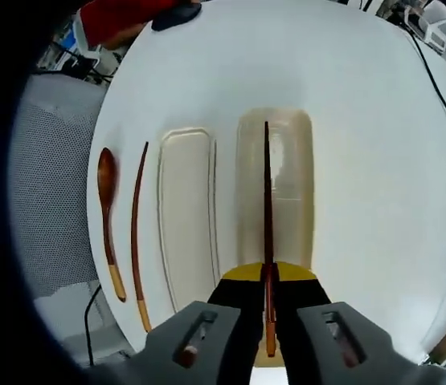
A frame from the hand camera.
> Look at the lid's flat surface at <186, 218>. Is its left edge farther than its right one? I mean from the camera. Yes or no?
yes
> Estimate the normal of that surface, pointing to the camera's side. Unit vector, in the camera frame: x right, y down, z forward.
[-0.25, -0.05, -0.97]
